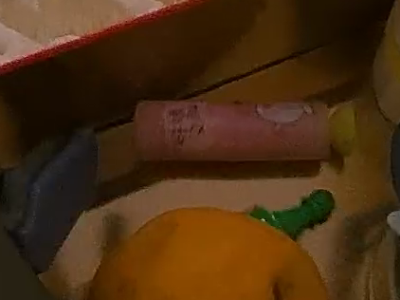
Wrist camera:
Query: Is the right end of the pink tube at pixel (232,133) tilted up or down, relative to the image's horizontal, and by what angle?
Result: Down by 1°
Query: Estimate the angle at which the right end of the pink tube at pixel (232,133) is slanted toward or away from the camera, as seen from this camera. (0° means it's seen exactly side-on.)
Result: Away by 4°
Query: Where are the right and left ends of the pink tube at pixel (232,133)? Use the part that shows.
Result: (330,134) and (133,129)
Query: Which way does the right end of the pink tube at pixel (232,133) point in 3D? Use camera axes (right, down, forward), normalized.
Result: x=1.00, y=0.03, z=0.03
